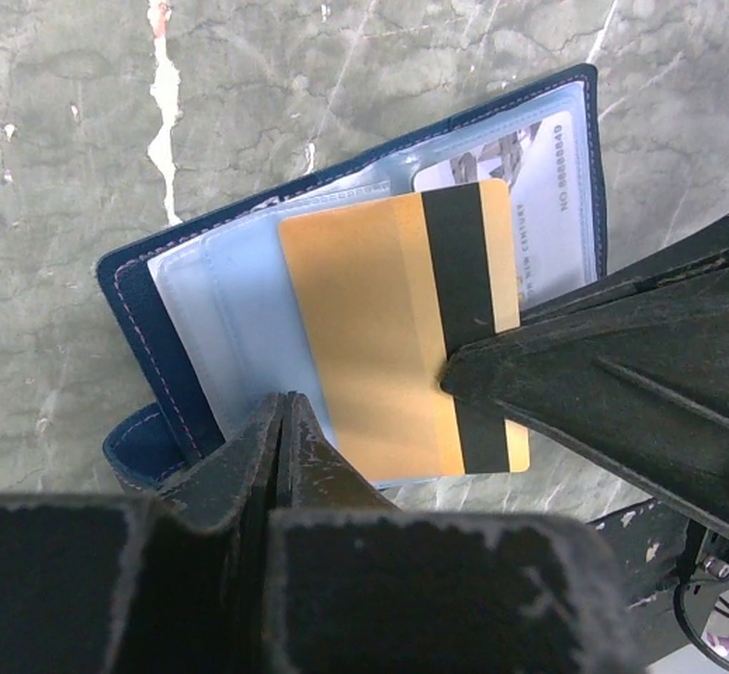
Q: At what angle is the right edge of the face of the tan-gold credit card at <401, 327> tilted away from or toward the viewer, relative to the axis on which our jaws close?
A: toward the viewer by 5 deg
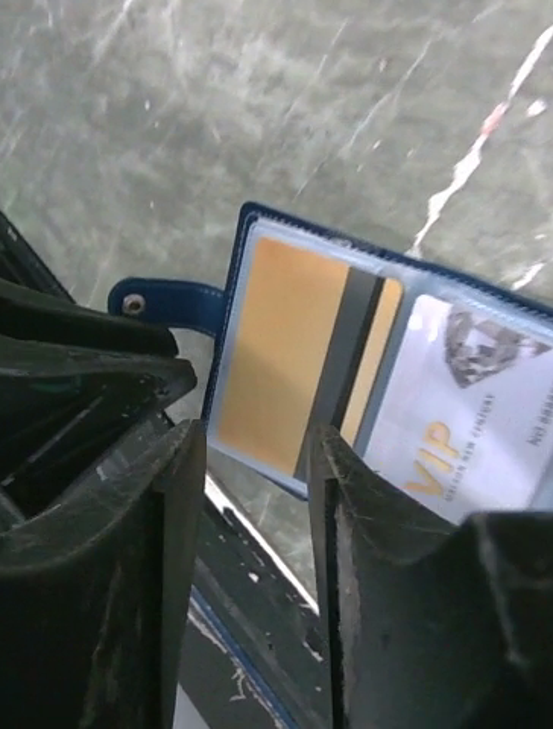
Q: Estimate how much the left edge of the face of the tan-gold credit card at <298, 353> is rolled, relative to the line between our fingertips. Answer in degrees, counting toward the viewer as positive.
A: -34
